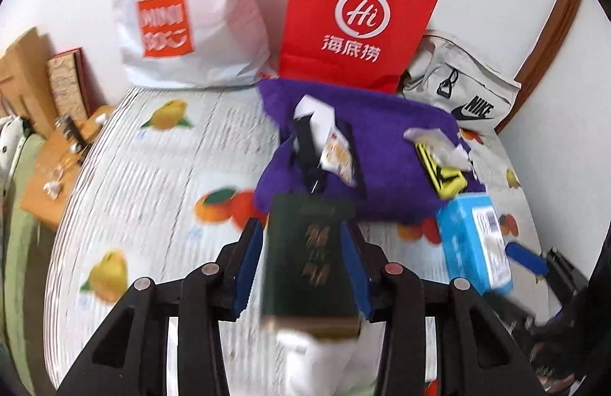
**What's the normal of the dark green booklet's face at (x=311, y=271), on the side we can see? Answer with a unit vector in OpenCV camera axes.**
[0.19, -0.45, -0.87]

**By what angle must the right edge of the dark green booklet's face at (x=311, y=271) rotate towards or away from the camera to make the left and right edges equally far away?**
turn it 13 degrees towards the camera

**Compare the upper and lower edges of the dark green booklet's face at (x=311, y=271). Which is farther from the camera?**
upper

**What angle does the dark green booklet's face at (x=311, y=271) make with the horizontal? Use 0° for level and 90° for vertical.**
1 degree

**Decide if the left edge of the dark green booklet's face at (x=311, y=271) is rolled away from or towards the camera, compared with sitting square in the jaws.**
towards

